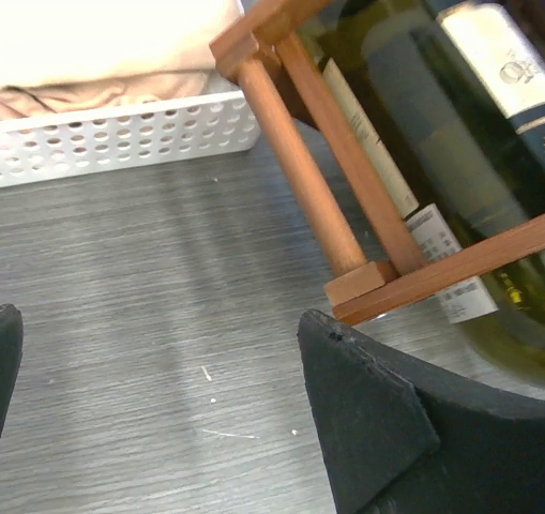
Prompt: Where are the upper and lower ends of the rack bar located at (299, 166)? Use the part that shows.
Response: (243, 61) and (353, 270)

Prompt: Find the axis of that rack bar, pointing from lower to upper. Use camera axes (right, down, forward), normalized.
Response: (-0.41, -0.89, 0.18)

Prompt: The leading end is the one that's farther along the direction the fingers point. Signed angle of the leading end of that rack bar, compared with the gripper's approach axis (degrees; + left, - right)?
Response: 23

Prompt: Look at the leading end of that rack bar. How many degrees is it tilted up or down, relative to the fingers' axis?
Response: 24° up.

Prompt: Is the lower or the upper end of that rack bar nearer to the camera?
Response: Lower.

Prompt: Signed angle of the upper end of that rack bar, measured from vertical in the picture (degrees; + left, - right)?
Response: 28

